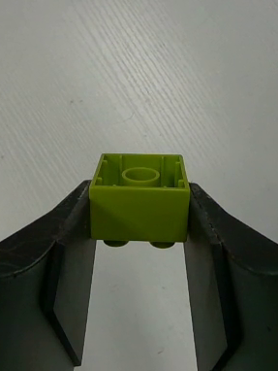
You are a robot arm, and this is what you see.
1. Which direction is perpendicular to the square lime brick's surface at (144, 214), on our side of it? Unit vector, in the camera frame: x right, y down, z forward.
x=-0.04, y=0.42, z=-0.91
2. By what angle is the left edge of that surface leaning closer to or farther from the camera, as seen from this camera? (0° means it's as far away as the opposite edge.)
farther from the camera by 2 deg
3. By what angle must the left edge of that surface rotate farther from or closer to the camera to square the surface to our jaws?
turn it closer to the camera by 1 deg
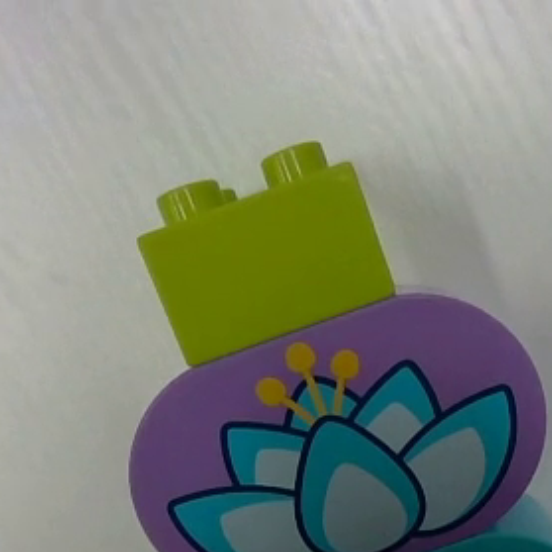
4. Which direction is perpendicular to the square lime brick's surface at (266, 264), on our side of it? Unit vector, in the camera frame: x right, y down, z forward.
x=-0.06, y=-0.05, z=-1.00
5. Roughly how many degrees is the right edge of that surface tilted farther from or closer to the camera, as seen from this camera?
closer to the camera by 4 deg
